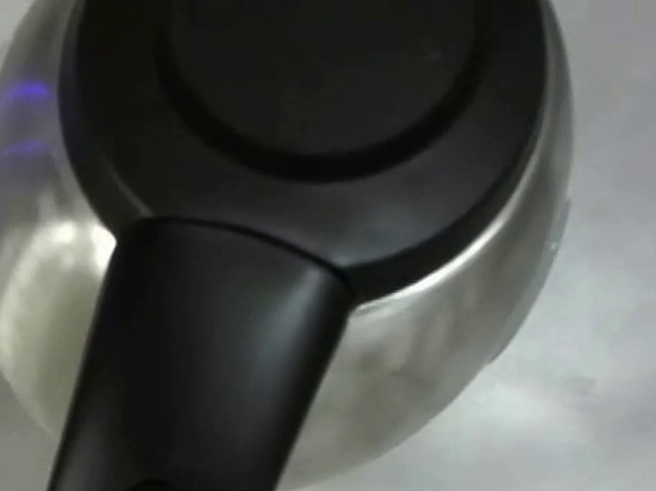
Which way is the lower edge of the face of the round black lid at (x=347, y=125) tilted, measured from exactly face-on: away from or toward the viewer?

Toward.

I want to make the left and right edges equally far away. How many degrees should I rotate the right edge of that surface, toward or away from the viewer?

Turn it 15 deg toward the viewer.

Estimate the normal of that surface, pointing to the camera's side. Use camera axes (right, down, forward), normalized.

(0.23, -0.29, -0.93)

